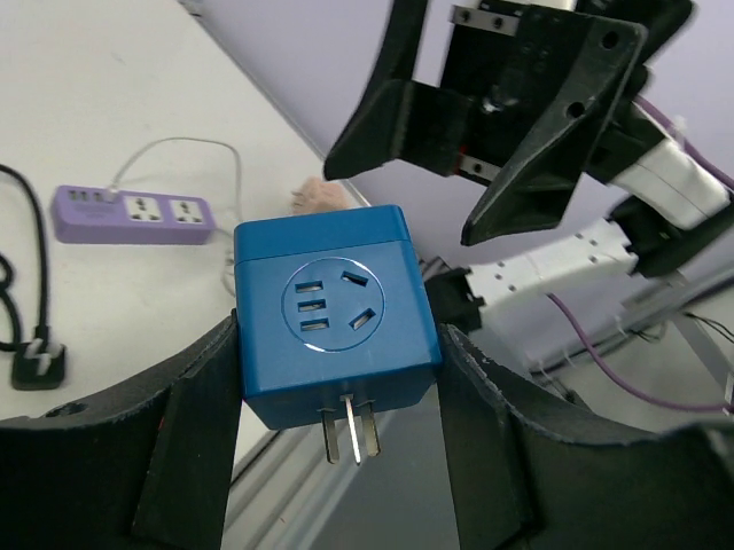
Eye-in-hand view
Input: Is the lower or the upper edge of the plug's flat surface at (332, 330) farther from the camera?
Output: Upper.
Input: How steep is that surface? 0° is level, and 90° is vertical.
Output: 38°.
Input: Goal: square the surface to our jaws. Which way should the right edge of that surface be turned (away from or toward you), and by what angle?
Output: Turn it 2° toward me.
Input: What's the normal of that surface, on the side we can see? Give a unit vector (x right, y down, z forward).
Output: [0.04, -0.48, -0.87]
